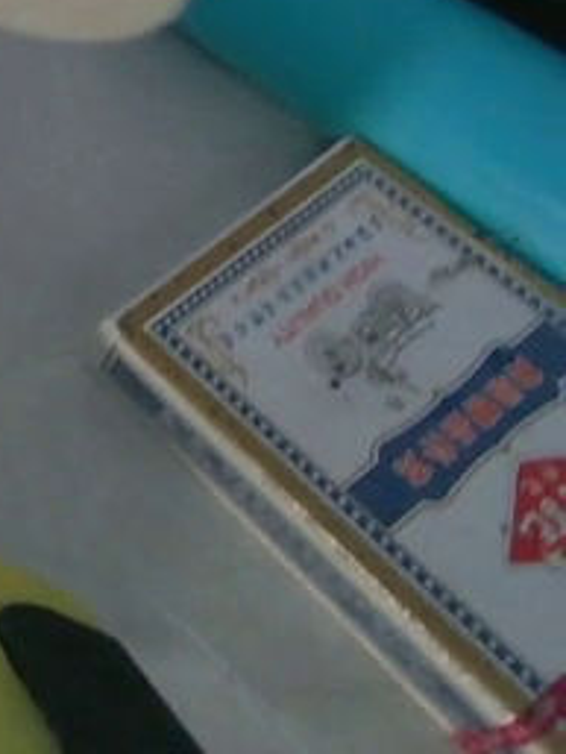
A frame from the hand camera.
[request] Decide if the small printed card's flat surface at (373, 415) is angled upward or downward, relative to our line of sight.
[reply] up
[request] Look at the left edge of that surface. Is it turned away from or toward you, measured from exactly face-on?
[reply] toward
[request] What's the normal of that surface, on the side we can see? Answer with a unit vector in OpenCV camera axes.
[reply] (0.29, -0.38, -0.88)
